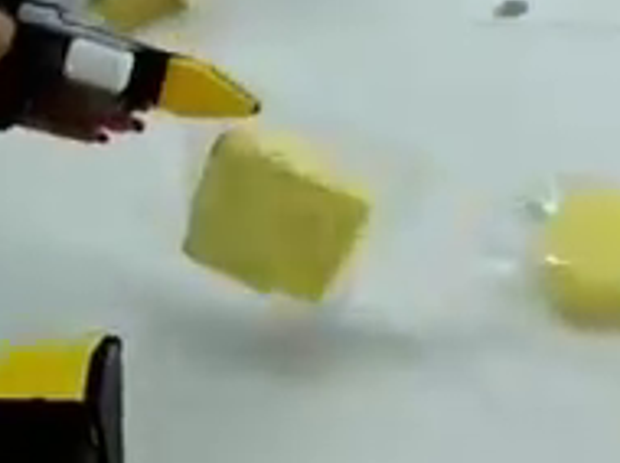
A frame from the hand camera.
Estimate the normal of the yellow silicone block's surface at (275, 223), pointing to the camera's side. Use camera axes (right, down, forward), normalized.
[-0.15, 0.47, -0.87]
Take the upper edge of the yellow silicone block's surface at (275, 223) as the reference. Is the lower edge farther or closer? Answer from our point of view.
farther
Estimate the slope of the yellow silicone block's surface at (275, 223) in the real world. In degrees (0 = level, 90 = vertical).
74 degrees
